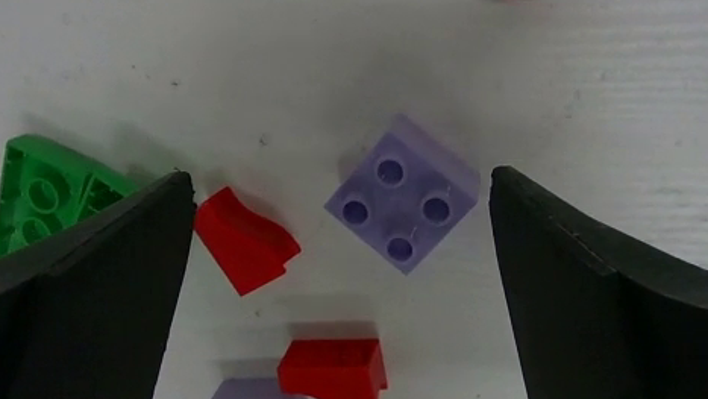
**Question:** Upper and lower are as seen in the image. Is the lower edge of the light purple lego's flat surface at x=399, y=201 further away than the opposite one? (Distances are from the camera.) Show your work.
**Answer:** Normal (right, down, forward): [-0.24, 0.34, -0.91]
Result: yes

